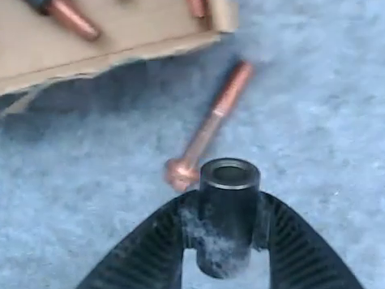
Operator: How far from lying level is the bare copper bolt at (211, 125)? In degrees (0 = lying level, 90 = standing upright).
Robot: 6°.
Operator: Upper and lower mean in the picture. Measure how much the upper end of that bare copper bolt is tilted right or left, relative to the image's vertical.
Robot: 32° right.
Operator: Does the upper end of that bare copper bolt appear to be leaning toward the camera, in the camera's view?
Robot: Yes.
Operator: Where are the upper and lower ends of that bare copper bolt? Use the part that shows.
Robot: (249, 63) and (171, 187)
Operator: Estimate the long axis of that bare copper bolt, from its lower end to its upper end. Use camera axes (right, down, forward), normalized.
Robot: (0.49, -0.81, -0.31)
